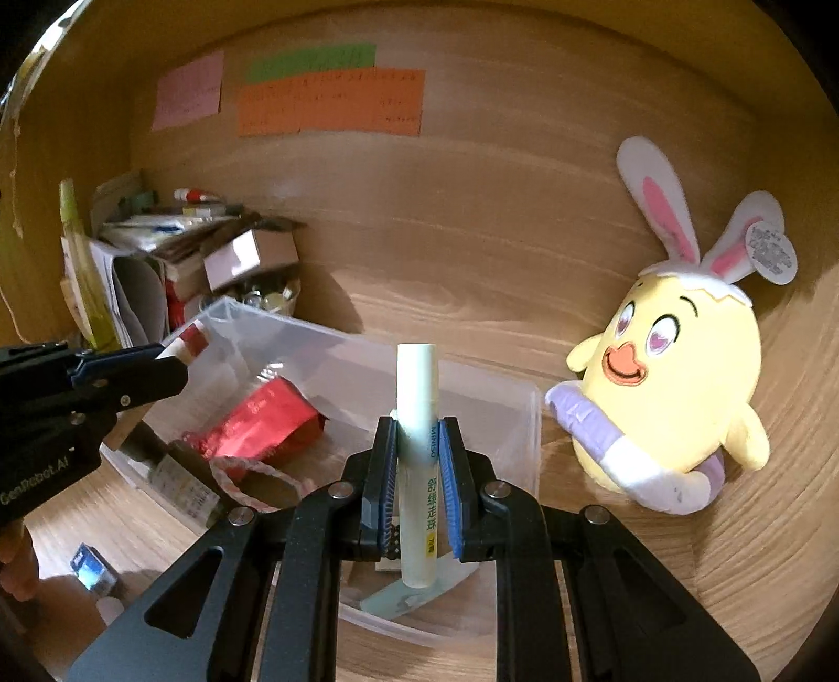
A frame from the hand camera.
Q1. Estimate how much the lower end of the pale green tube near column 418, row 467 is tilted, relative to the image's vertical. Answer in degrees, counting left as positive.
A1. 0

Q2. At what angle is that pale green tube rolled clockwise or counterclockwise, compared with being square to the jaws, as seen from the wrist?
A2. 0°

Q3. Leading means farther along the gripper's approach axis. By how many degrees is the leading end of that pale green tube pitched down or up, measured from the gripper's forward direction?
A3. 73° up

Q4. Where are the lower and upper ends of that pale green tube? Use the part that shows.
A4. column 416, row 588 and column 418, row 343

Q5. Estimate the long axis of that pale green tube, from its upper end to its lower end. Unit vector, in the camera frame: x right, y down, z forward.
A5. [0.00, 1.00, -0.06]

